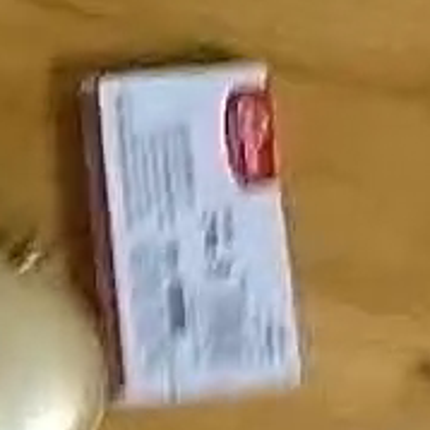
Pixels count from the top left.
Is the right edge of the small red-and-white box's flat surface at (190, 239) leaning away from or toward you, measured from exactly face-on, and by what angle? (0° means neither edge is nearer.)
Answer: Away by 7°
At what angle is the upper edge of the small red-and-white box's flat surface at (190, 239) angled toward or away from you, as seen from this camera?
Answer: Away by 2°
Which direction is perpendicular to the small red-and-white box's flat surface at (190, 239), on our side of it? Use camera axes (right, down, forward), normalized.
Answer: (0.14, -0.06, -0.99)
